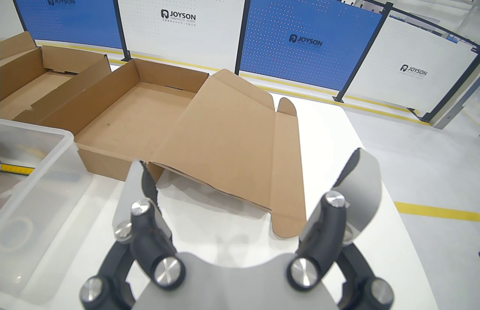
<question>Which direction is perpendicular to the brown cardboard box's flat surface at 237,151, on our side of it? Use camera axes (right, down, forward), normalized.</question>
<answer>x=0.44, y=-0.57, z=-0.69</answer>
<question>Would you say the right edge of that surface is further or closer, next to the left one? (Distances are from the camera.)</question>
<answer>further</answer>
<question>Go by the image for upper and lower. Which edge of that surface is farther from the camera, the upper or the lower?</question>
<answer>upper</answer>
